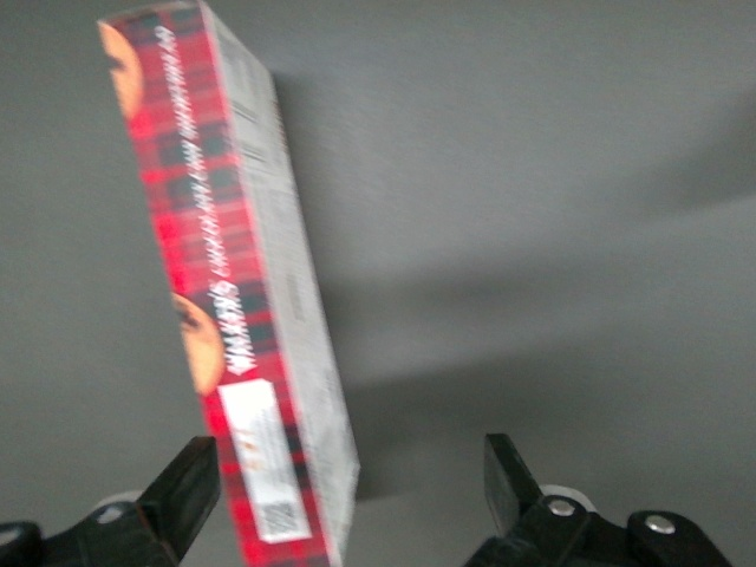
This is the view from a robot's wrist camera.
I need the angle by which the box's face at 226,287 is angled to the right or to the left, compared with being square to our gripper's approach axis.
3 degrees left
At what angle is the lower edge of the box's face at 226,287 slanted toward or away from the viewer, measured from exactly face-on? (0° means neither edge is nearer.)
8 degrees away
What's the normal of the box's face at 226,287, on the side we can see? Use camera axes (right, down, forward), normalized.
x=-0.05, y=0.12, z=-0.99
